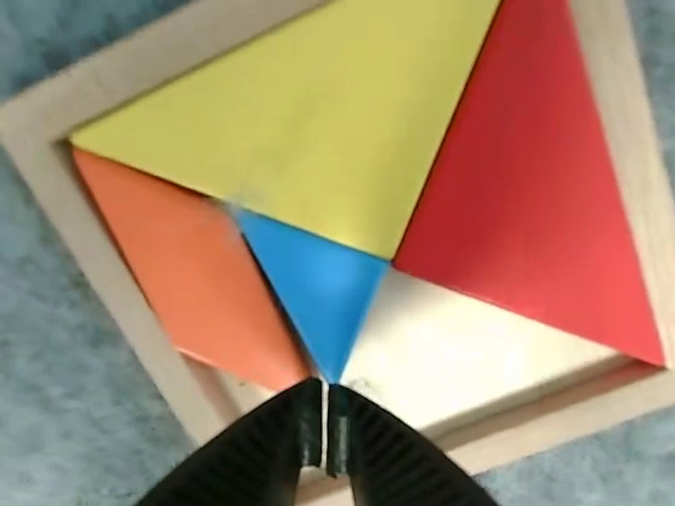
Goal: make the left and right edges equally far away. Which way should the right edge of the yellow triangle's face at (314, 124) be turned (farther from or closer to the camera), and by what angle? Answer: Turn it 5 degrees farther from the camera.
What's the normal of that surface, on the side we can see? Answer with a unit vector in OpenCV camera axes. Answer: (-0.05, 0.26, -0.96)
